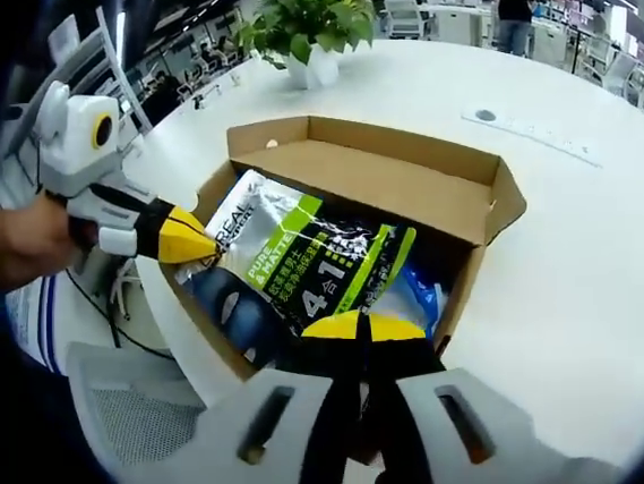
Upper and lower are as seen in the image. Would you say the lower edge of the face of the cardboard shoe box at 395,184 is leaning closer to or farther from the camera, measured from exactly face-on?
closer
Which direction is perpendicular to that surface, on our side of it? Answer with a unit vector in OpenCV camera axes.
[0.01, -0.82, -0.57]
